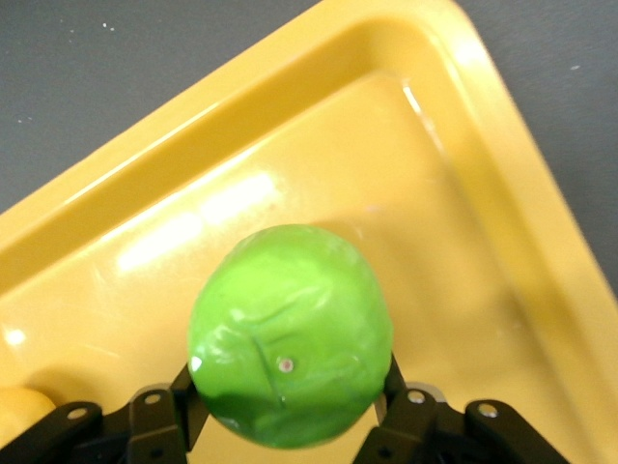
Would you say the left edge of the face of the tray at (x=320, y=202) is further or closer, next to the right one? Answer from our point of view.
Further
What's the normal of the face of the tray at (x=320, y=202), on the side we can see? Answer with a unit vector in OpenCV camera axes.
(-0.18, 0.07, -0.98)
